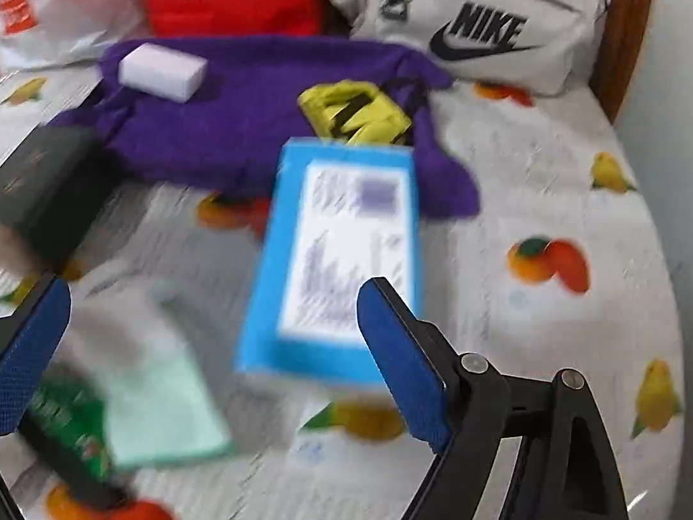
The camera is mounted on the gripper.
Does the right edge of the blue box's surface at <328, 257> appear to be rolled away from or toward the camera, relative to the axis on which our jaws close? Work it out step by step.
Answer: Normal (right, down, forward): [0.11, -0.51, -0.86]
Line between the fingertips: [0.94, -0.04, 0.33]
Result: Toward
